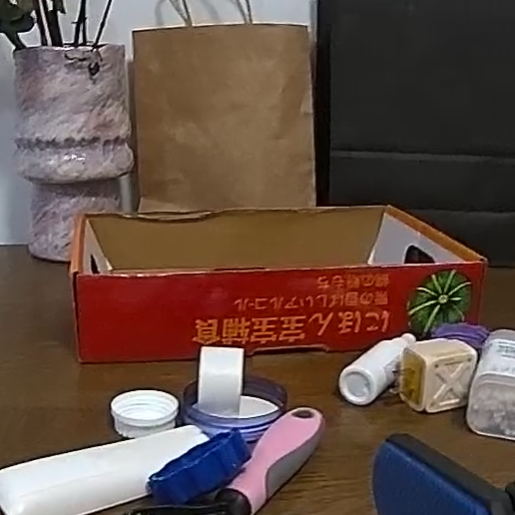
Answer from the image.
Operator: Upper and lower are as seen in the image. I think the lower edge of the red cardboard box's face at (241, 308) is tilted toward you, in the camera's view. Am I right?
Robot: No
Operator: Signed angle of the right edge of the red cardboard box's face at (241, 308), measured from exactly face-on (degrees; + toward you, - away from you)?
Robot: -12
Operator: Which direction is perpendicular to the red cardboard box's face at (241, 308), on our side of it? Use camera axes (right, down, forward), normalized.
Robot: [0.21, 0.32, -0.93]
